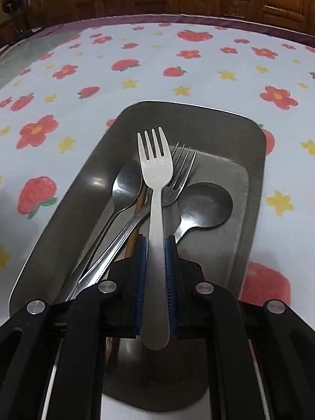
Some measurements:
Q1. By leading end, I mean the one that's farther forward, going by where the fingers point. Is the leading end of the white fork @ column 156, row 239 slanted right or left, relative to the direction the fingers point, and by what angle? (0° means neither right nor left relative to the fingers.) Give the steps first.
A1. Ends: upper column 156, row 127; lower column 155, row 349
Axis, lower to upper (right, down, forward): (0.00, -0.75, 0.66)
Fingers: (-0.01, -0.35, 0.94)
Result: 0 degrees

